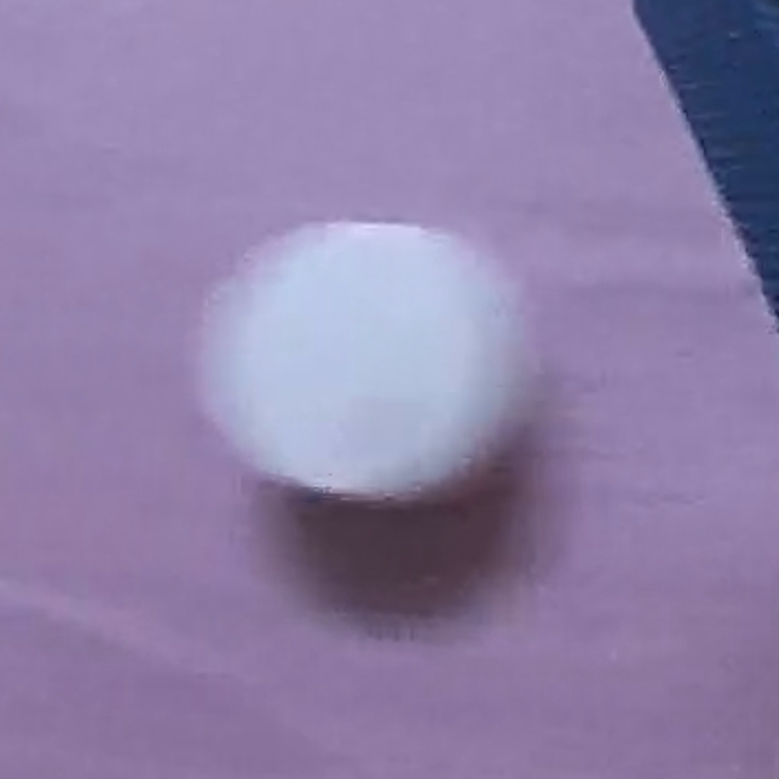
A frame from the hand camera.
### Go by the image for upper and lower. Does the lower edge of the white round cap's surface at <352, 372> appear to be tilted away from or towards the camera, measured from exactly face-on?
Towards

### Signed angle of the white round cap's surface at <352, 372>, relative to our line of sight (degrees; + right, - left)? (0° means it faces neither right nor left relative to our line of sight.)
-9

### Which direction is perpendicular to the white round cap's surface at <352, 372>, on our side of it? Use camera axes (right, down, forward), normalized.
[-0.12, -0.24, -0.96]

